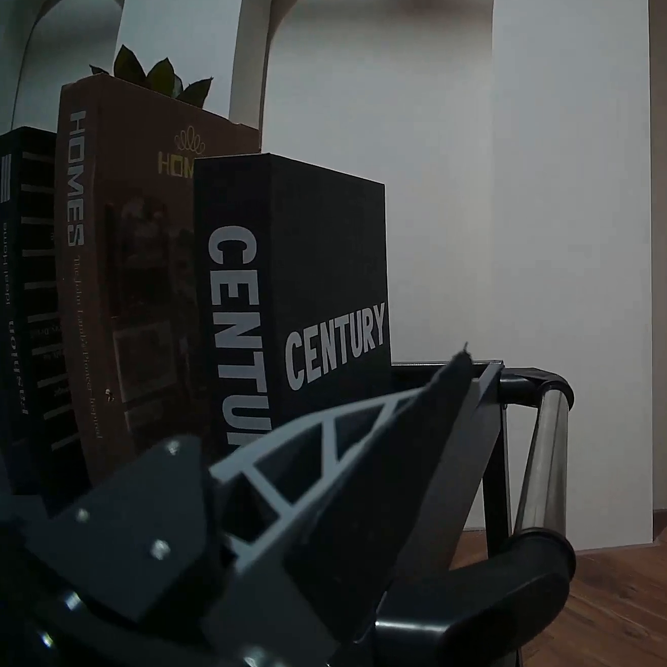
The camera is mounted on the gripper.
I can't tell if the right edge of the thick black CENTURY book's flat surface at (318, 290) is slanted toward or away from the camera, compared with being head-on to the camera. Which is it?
Away from the camera.

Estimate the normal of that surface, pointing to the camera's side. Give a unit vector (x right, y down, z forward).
x=0.89, y=0.01, z=-0.45

